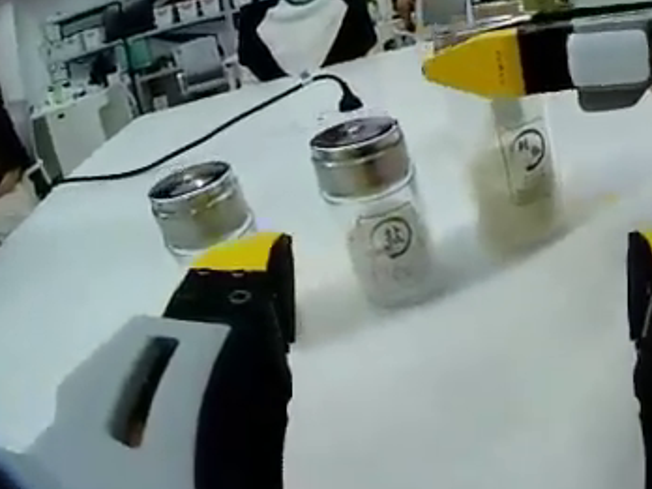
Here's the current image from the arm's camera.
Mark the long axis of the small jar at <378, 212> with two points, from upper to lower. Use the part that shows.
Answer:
<351, 118> and <410, 303>
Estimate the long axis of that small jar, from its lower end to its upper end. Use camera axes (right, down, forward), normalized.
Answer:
[-0.30, -0.84, -0.46]
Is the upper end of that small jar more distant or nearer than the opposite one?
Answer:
nearer
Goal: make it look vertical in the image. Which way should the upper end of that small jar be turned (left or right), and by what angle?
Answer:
turn it 18 degrees right
